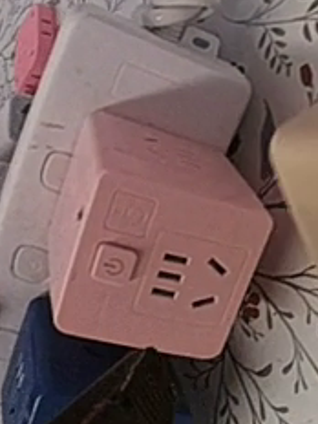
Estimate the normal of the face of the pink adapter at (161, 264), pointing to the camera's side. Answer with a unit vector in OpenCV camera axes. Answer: (0.13, 0.42, -0.90)
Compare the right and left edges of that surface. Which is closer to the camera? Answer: Left
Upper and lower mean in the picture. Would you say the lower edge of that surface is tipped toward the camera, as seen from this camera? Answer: No
